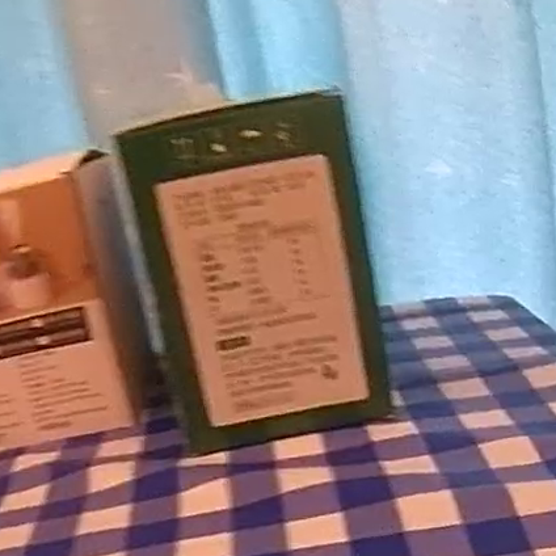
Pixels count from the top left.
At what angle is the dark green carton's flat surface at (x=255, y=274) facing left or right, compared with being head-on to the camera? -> Right by 5 degrees.
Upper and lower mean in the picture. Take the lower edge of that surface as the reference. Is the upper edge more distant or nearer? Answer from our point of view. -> Nearer.
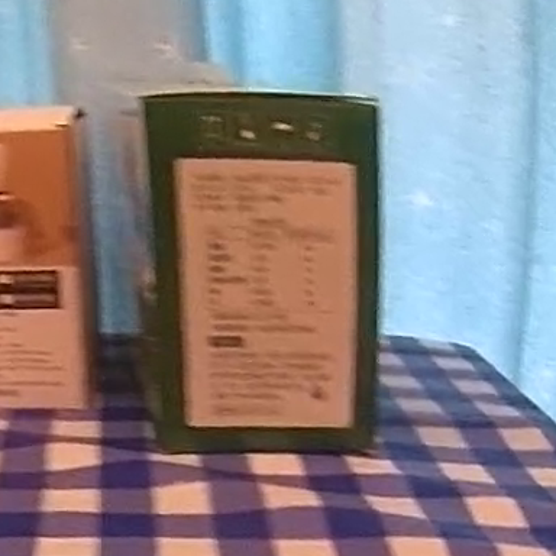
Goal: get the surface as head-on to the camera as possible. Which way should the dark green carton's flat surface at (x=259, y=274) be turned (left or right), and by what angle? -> Turn it left by 11 degrees.
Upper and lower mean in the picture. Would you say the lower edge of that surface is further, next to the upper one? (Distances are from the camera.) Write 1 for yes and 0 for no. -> 1
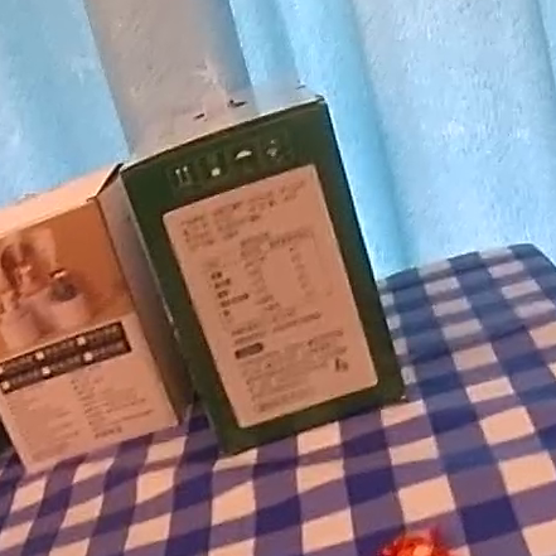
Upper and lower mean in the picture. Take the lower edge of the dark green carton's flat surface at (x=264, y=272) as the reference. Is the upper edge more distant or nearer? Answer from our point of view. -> Nearer.
